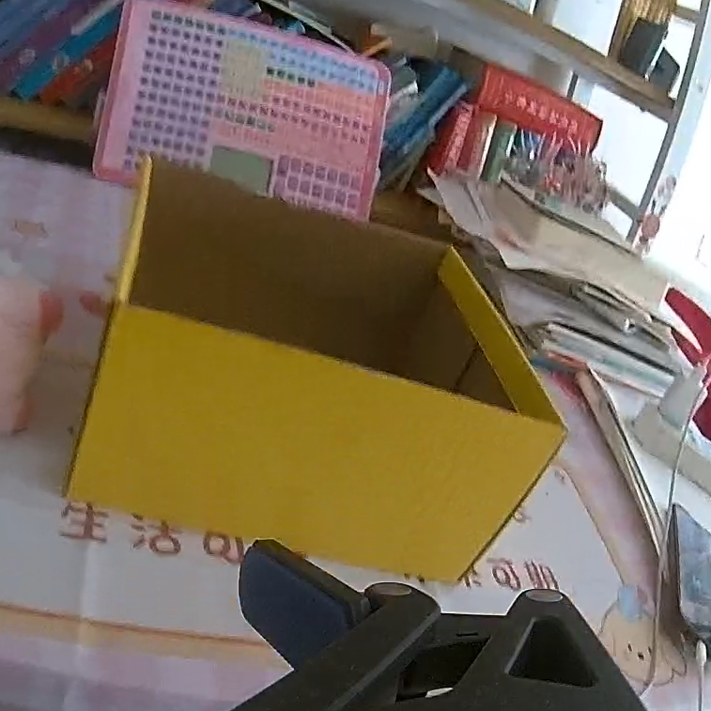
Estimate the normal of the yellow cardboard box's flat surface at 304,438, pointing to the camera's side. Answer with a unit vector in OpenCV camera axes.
x=0.17, y=0.55, z=-0.82
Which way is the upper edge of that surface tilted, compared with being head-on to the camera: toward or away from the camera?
toward the camera
